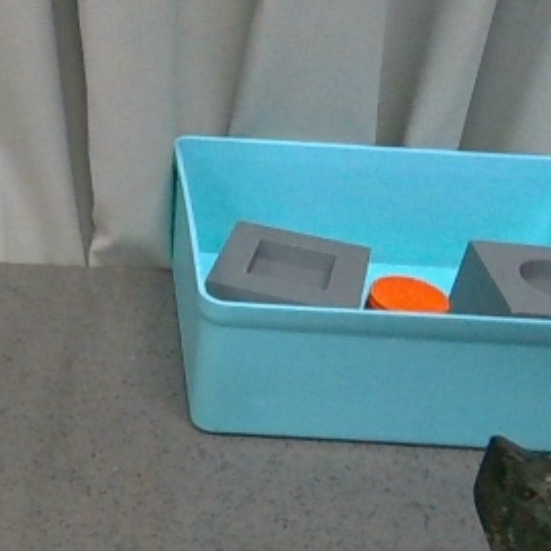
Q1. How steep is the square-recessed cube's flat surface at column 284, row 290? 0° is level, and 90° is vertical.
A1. 2°

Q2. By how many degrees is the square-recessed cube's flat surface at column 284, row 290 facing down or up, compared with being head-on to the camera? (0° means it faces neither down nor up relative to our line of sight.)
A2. up by 60°

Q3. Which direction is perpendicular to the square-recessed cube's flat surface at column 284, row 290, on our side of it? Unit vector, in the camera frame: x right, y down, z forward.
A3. x=0.19, y=-0.85, z=-0.48

